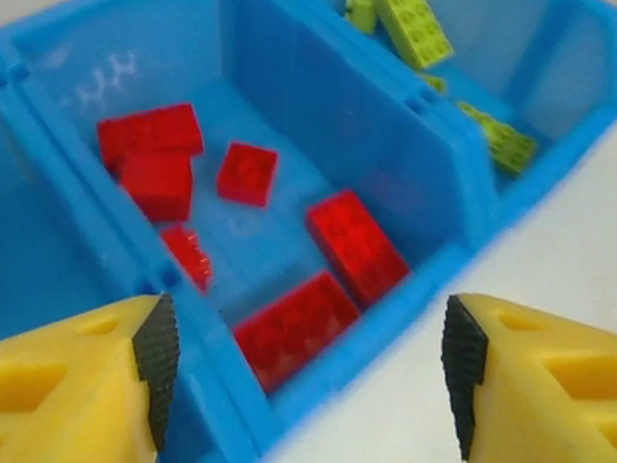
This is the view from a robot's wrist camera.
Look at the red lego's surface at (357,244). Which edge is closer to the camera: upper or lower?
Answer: The lower edge.
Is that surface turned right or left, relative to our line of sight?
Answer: Right.
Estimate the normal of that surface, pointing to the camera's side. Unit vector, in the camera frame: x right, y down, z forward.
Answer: [0.08, -0.42, -0.90]
